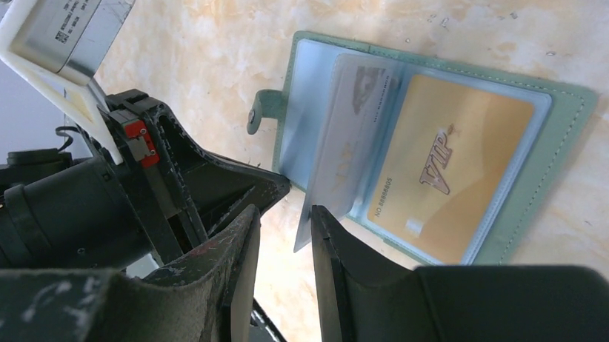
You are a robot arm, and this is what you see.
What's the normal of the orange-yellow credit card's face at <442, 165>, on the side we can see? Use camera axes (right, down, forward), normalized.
(-0.65, 0.17, -0.74)
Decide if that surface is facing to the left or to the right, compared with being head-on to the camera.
Left.
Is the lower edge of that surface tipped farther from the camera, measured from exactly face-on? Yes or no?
Yes.
